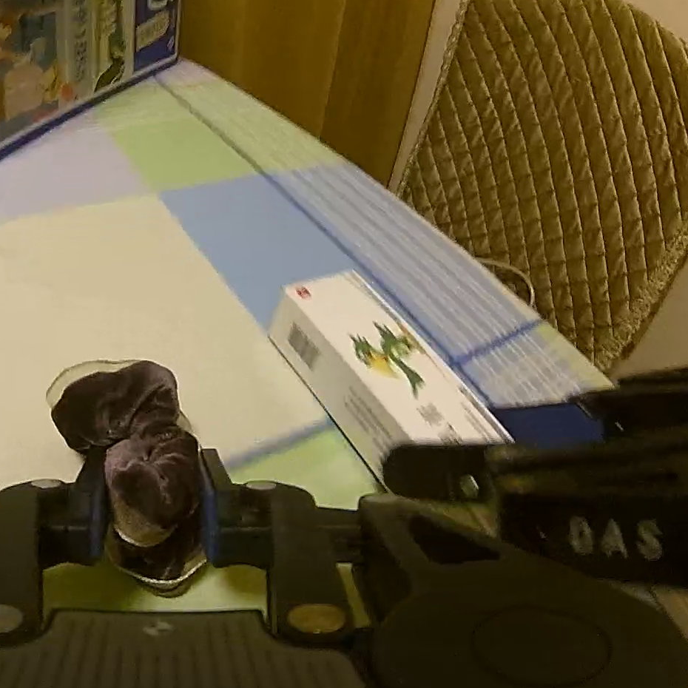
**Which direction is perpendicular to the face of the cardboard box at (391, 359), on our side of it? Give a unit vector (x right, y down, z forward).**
(0.23, -0.71, -0.66)

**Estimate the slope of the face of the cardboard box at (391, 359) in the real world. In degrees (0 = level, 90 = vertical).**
4 deg

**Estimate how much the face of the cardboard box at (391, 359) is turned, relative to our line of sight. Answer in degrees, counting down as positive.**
-46

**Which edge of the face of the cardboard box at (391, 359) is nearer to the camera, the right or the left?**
left

